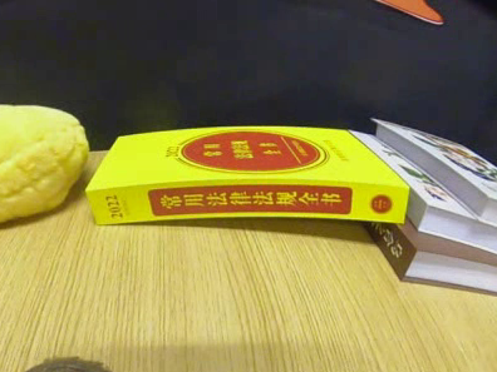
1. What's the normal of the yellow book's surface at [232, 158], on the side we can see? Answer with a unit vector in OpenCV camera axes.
(-0.04, -0.90, -0.44)
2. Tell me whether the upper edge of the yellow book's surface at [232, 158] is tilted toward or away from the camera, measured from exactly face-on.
away
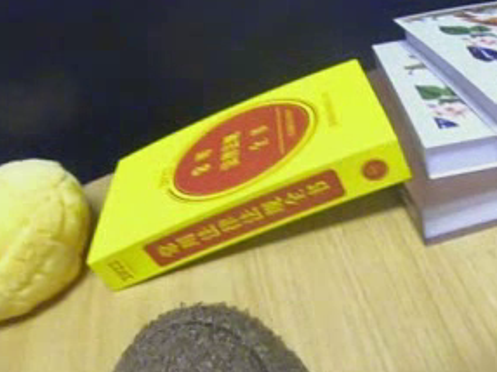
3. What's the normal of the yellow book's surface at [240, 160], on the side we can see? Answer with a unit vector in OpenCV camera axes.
(-0.46, -0.72, -0.53)
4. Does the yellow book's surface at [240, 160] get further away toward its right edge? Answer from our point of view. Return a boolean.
false
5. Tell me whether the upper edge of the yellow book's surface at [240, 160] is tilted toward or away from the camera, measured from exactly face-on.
away
